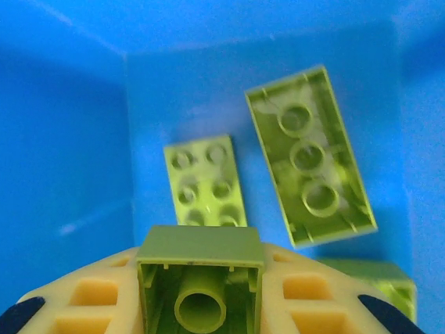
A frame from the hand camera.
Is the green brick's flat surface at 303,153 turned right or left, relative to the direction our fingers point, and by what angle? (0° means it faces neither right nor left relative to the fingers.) 11° left
